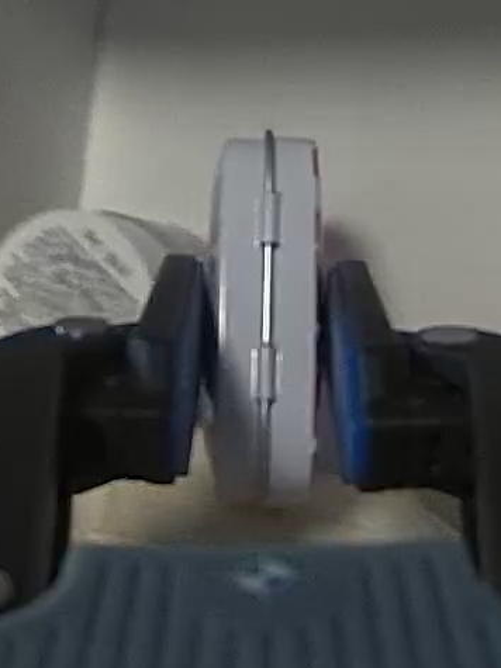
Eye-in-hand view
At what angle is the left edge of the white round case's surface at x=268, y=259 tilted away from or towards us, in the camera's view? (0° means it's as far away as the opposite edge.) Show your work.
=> Normal (right, down, forward): (-0.04, -0.28, -0.96)
Result: 1 deg away
